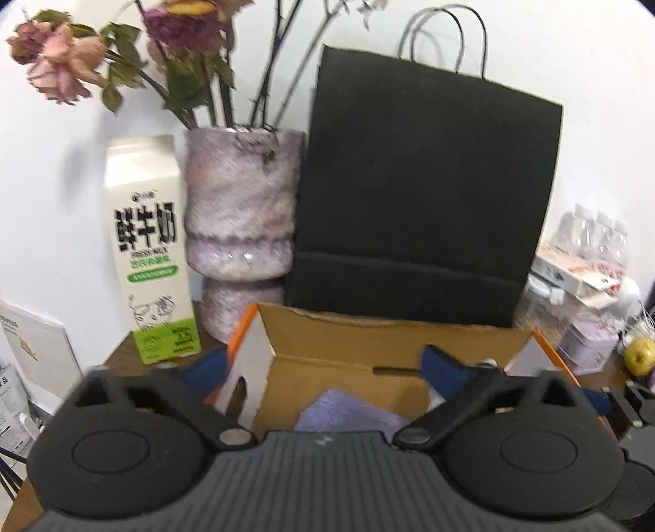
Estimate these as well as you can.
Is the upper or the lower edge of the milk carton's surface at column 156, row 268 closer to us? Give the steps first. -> Normal (right, down, forward): x=0.55, y=0.37, z=-0.75
Result: The upper edge.
